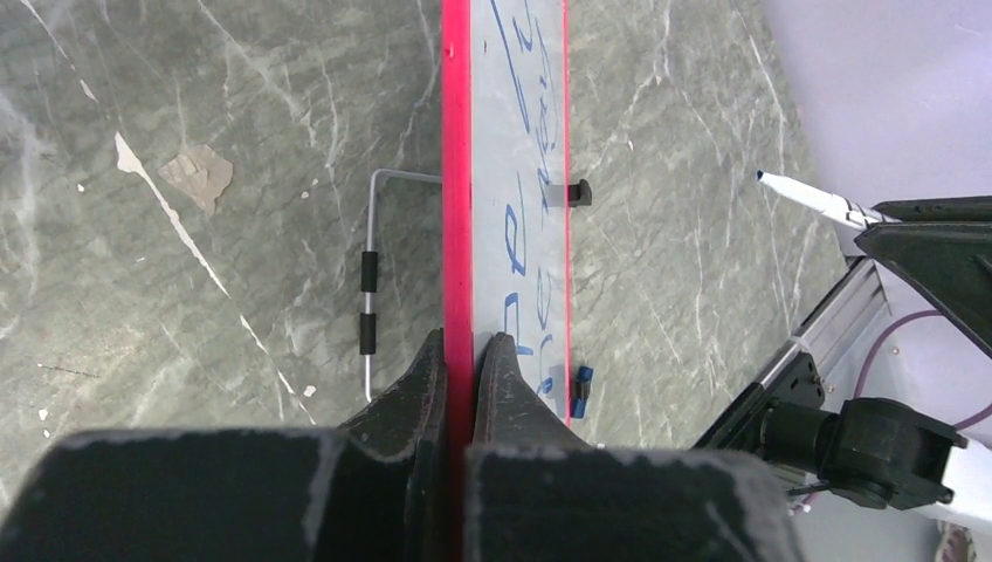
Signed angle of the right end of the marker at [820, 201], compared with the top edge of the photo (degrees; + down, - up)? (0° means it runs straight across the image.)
23

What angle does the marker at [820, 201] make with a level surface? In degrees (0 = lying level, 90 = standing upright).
34 degrees.

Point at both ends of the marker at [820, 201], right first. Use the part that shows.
[891, 231] and [756, 174]

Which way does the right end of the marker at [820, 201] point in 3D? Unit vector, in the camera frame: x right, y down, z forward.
(0.89, 0.43, -0.15)

